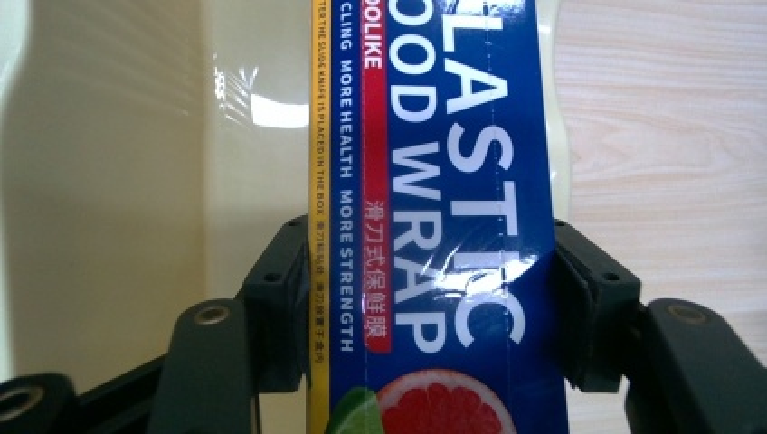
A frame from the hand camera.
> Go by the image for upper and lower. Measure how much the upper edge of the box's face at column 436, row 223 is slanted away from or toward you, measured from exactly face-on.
8° away
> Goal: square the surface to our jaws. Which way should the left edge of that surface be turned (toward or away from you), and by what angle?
Turn it 4° away from me
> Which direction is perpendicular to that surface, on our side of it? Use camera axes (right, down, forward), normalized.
(0.07, -0.16, -0.99)
